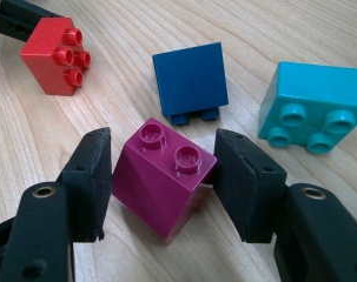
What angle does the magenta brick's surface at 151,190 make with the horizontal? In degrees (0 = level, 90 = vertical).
55 degrees

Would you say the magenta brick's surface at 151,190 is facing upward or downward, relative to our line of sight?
downward

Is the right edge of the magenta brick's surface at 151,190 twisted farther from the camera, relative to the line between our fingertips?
no

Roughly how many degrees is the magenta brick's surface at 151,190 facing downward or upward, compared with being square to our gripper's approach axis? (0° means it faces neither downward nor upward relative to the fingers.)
downward by 4 degrees

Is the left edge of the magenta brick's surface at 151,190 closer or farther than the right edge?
farther

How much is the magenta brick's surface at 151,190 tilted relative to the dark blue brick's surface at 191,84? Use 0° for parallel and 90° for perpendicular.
35 degrees

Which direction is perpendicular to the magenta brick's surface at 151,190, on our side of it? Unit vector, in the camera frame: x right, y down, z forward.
x=-0.47, y=0.30, z=-0.83

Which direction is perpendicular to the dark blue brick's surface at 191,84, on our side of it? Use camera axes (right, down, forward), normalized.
x=0.11, y=0.22, z=-0.97

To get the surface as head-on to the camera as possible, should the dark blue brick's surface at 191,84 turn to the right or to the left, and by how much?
turn it to the left by 9 degrees

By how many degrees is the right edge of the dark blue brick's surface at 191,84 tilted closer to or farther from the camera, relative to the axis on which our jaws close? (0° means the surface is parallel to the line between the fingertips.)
closer to the camera by 2 degrees

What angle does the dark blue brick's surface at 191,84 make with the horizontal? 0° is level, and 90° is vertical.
44 degrees

